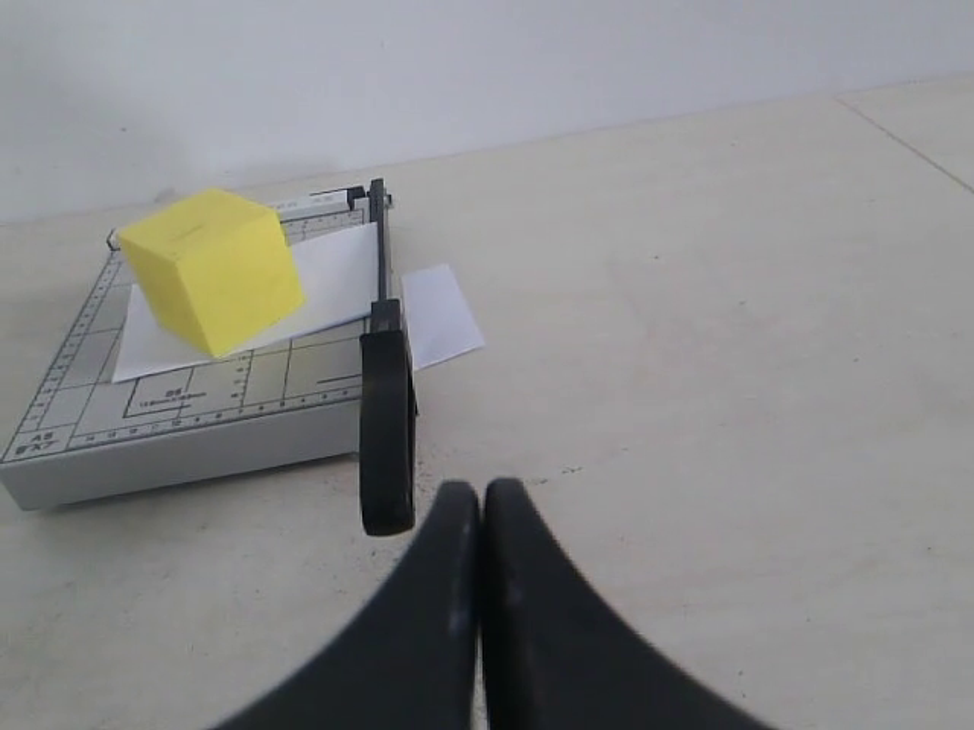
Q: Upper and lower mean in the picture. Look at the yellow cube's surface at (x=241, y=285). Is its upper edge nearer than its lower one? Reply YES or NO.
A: YES
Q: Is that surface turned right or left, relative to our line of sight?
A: Right
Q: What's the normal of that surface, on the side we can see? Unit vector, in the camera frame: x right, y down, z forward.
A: (0.75, 0.36, -0.55)
